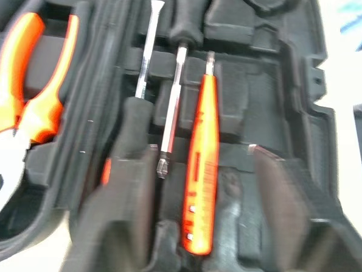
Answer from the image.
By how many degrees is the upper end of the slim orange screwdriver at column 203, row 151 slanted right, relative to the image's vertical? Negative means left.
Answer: 4
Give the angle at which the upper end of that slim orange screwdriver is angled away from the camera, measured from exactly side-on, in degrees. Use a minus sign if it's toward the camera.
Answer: 21
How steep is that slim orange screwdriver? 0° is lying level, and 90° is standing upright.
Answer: 1°
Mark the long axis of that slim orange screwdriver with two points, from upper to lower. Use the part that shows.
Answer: column 211, row 52 and column 195, row 254
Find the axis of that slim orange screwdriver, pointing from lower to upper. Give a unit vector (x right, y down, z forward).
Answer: [0.10, -0.93, 0.35]
